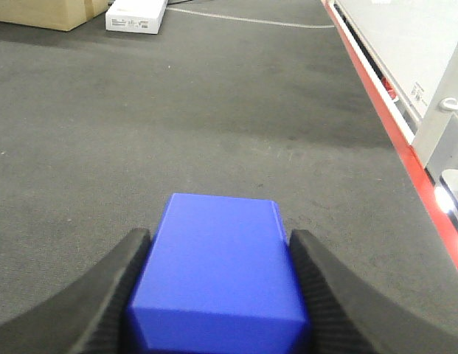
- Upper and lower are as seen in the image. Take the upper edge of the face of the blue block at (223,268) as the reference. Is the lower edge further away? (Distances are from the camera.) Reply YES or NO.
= NO
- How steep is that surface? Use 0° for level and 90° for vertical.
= 16 deg
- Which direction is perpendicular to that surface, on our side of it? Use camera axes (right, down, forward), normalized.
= (0.09, -0.92, -0.37)
